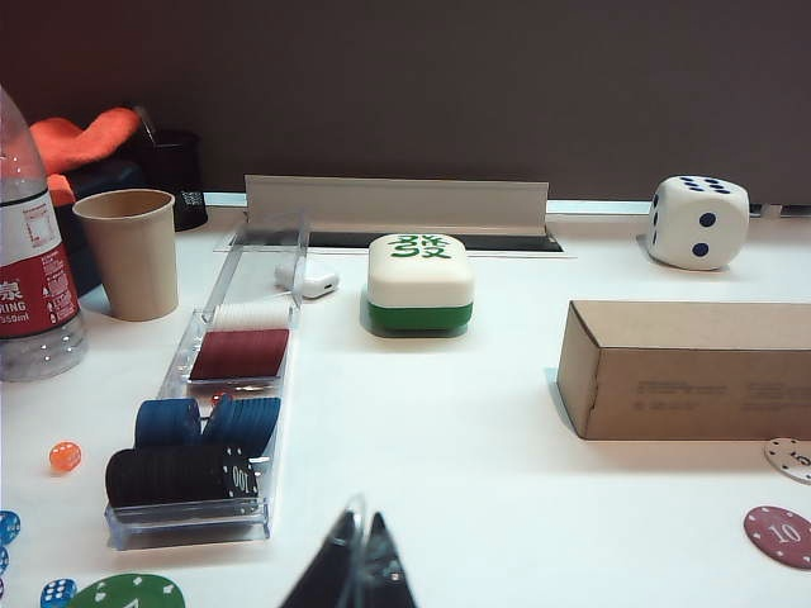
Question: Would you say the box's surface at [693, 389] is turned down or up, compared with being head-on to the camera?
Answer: Down

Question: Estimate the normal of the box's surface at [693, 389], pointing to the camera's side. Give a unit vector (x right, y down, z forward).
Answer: x=0.02, y=0.42, z=-0.91

